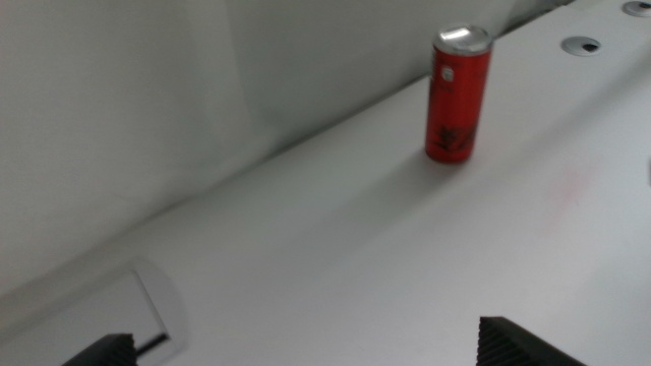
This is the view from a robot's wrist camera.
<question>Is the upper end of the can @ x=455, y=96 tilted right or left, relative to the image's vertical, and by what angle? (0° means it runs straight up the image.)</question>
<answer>7° right.</answer>
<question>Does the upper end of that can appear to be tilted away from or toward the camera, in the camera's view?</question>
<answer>Toward the camera.</answer>
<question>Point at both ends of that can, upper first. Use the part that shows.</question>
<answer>x=464, y=24 and x=448, y=162</answer>
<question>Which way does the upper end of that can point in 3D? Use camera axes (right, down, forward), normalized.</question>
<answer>(-0.08, -0.76, -0.64)</answer>
